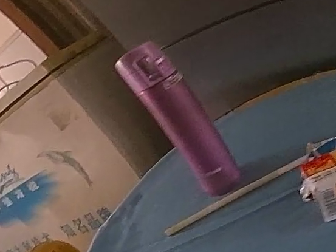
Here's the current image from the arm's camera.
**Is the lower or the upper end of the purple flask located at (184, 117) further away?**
the lower end

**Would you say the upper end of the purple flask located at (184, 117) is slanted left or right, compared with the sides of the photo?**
left

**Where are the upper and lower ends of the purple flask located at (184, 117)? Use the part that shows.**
(133, 48) and (228, 191)

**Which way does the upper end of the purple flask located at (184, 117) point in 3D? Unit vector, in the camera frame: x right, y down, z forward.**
[-0.51, -0.81, -0.30]

